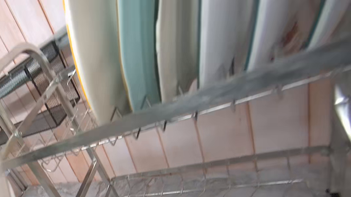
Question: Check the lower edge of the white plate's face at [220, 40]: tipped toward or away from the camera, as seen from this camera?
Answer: Away from the camera.

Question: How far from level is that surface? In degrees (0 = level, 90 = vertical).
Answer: 83 deg.

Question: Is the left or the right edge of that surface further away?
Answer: The right edge.

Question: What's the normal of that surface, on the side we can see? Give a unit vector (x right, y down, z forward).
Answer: (0.41, 0.41, -0.81)

